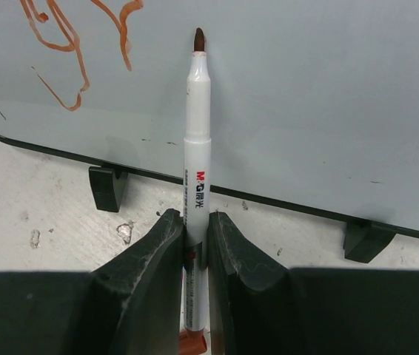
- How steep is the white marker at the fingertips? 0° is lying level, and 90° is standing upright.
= 26°
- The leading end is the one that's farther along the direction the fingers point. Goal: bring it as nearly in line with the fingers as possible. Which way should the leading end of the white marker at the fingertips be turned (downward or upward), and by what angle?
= turn it 61° down
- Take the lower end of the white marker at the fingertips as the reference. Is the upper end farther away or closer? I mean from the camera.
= closer
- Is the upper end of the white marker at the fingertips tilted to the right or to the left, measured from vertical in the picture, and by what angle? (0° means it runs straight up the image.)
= 1° right
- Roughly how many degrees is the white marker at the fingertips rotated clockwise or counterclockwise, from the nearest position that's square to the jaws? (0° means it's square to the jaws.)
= 1° CW
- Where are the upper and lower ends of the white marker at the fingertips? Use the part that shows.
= 199,28 and 195,331
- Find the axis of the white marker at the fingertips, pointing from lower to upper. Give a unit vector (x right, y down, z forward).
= [0.03, -0.93, -0.36]
